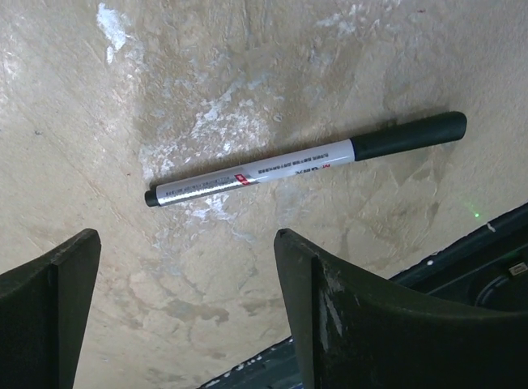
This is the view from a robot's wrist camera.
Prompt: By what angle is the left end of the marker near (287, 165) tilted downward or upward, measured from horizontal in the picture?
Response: 13 deg down

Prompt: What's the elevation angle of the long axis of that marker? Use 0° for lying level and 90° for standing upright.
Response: 0 deg

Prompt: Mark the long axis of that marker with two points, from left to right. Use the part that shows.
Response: (145, 199) and (467, 123)

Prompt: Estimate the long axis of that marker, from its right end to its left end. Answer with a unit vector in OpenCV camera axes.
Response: (-0.97, 0.21, 0.10)

